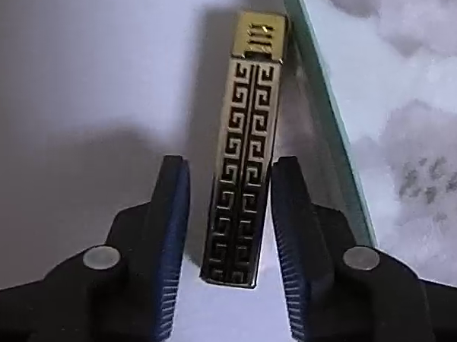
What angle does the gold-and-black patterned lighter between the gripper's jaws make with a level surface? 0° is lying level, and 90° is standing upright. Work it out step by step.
Ends: upper (x=265, y=11); lower (x=224, y=286)
Axis, lower to upper (right, down, forward): [0.15, -0.99, 0.05]
Up: [-0.01, -0.08, -1.00]
Result: 2 deg.
